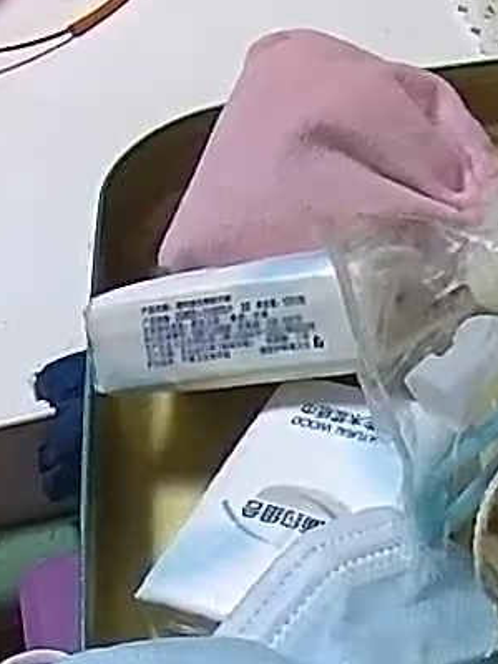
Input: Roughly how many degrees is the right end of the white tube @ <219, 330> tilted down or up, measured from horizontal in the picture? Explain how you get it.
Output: Ends: right <354, 314>; left <85, 350>
Result: 8° up.
